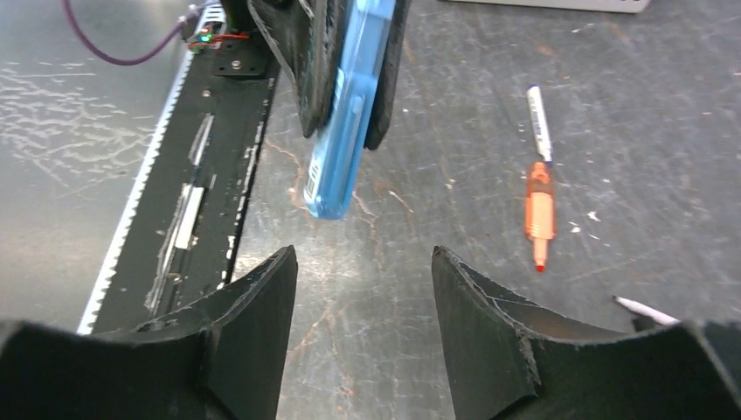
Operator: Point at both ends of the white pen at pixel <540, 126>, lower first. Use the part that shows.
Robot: <548, 167> and <532, 85>
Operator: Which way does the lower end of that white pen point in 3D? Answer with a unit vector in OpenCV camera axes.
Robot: (-0.05, 0.89, -0.46)
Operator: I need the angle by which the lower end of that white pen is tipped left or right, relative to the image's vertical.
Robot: Right by 11 degrees
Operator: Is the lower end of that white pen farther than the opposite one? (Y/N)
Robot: N
